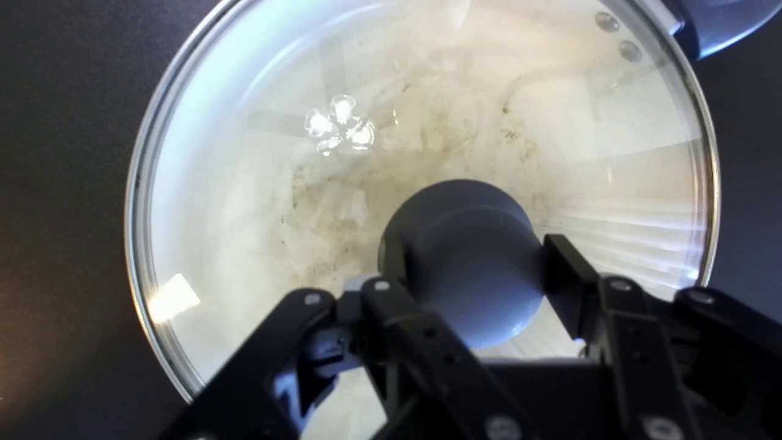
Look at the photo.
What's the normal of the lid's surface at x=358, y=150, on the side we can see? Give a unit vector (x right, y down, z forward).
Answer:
(0.12, 0.21, -0.97)
